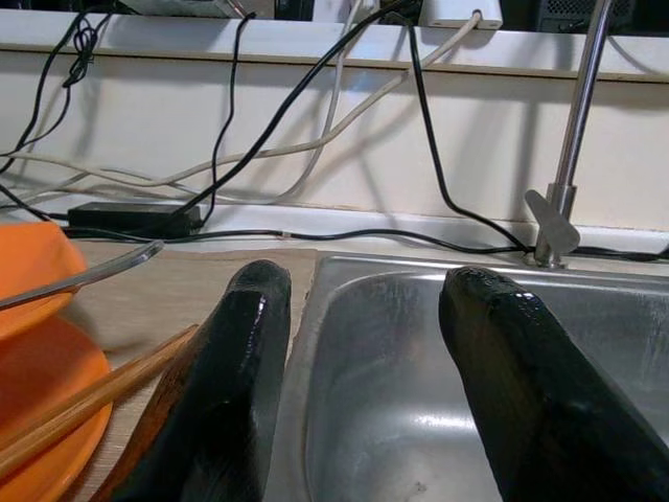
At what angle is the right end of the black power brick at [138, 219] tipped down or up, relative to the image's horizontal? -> Down by 7 deg.
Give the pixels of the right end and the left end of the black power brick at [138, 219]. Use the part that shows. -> [201, 227] and [68, 211]
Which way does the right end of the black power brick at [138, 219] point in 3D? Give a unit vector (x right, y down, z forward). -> x=0.99, y=0.12, z=0.01
